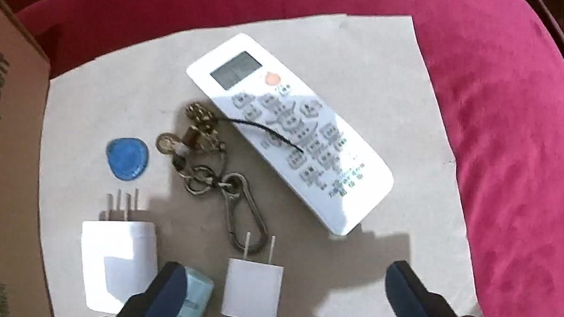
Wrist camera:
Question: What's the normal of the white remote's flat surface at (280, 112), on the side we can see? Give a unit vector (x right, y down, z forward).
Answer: x=-0.02, y=-0.33, z=-0.94

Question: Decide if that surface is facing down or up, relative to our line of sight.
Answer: up

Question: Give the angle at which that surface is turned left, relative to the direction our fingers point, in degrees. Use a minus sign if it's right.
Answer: 0

